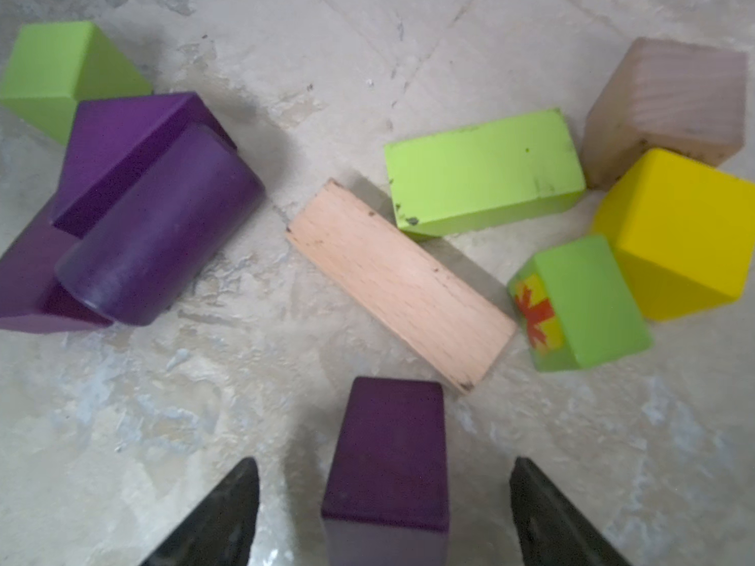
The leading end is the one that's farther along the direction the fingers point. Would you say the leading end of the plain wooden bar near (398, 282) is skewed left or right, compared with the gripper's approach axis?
Left.
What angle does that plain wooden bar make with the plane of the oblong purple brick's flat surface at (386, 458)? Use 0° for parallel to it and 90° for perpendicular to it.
26 deg.
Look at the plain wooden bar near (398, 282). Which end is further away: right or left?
The left end.
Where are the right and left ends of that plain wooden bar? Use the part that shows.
(493, 363) and (304, 202)
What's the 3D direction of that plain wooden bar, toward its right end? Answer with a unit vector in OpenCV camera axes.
x=0.75, y=0.61, z=-0.26
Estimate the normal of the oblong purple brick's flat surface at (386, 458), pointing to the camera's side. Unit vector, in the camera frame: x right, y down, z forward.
x=-0.04, y=-0.87, z=-0.50
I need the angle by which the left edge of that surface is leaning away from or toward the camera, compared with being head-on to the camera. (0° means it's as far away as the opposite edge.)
Away from the camera by 2 deg.
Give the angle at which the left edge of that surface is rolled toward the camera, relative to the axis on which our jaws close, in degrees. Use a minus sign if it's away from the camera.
-2
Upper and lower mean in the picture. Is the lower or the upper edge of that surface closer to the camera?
The lower edge.
